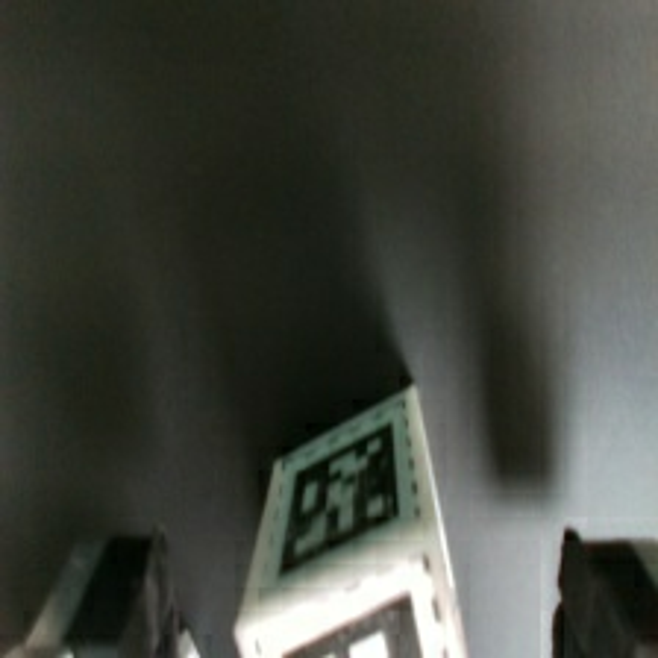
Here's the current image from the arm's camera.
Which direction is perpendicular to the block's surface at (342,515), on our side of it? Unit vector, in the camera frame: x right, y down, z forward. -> [-0.34, -0.91, -0.25]
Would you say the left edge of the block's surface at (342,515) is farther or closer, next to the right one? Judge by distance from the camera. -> Farther.
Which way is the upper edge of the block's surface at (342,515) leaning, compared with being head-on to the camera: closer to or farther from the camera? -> Farther.
